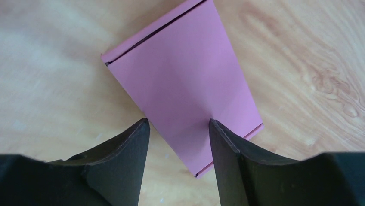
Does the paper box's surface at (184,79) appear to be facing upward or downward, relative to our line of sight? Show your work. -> Normal (right, down, forward): (0.31, 0.34, -0.89)
Result: down
